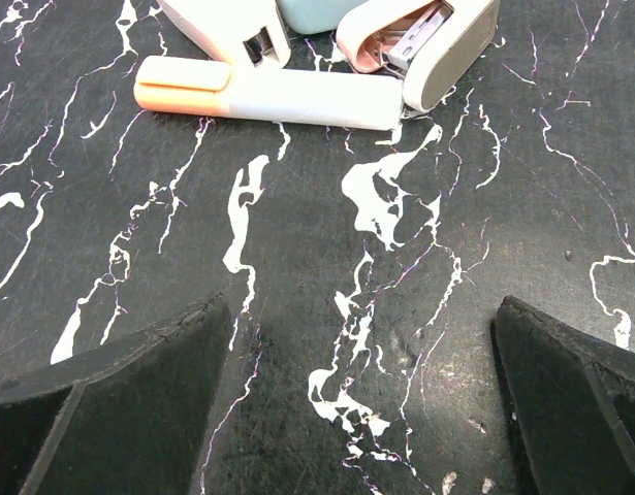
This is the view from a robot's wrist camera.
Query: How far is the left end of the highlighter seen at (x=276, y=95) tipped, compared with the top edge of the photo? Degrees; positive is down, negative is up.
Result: -5
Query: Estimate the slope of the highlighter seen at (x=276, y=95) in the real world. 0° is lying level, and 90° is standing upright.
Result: 3°
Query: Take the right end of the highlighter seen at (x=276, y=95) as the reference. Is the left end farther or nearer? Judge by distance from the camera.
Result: Farther
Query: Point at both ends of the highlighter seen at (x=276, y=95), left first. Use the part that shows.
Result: (x=133, y=83) and (x=403, y=106)
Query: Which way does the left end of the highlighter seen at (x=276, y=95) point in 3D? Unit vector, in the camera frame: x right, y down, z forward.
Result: (-0.97, -0.12, 0.21)
